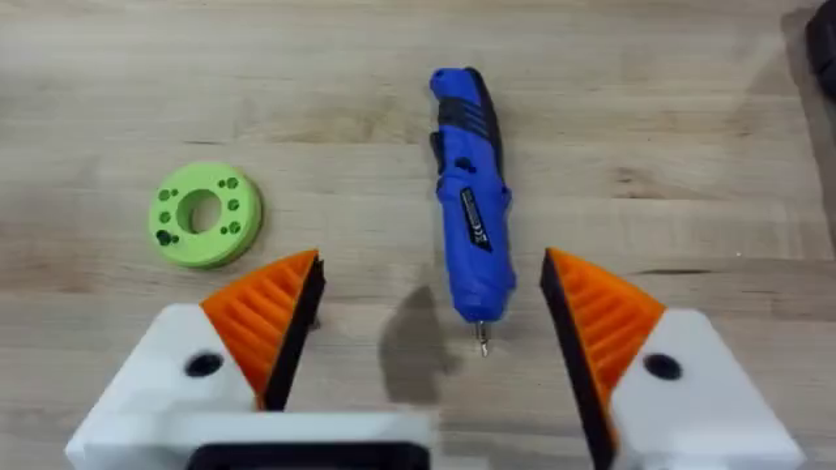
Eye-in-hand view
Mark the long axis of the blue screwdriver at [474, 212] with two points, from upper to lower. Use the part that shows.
[464, 65] and [484, 355]
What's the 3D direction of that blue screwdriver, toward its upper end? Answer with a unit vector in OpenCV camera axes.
x=-0.04, y=-0.97, z=0.26
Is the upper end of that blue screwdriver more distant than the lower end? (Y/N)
Y
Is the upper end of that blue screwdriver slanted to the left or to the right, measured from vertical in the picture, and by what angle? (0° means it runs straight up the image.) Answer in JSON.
{"direction": "left", "degrees": 4}
